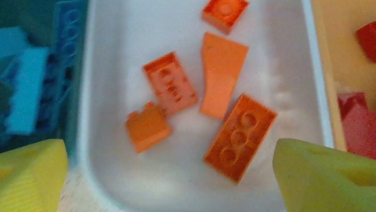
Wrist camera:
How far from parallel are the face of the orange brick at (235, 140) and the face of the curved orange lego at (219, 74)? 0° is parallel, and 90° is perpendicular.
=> 4 deg
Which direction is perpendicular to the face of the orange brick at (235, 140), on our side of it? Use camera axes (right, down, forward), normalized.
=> x=-0.05, y=-0.09, z=-0.99
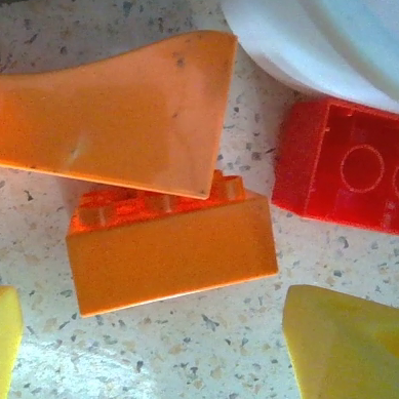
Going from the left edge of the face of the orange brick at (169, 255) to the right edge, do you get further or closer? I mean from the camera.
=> Further
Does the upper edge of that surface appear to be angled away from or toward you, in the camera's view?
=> Toward me
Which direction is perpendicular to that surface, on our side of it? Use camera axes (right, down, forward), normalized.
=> x=0.22, y=0.12, z=-0.97
